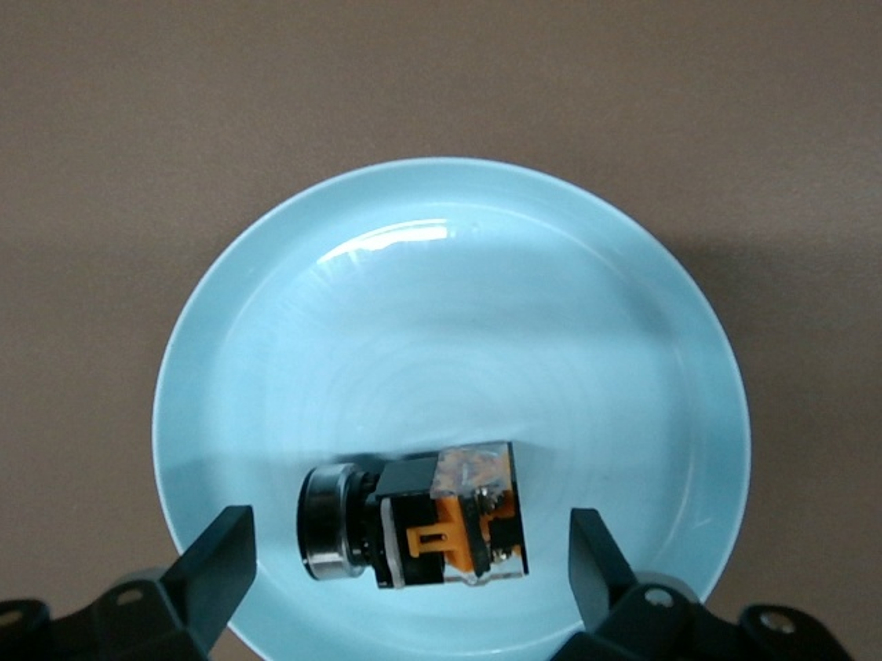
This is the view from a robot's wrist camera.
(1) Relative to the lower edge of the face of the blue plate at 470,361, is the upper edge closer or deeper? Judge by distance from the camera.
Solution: closer
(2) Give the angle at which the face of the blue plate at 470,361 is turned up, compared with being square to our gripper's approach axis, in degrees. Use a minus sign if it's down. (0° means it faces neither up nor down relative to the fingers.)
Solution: -5
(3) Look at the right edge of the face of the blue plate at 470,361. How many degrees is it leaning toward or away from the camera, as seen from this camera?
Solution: 2° toward the camera
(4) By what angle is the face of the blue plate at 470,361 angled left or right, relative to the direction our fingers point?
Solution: 5° left
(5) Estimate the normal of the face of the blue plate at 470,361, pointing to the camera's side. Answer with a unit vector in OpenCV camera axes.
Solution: [-0.09, 0.17, -0.98]
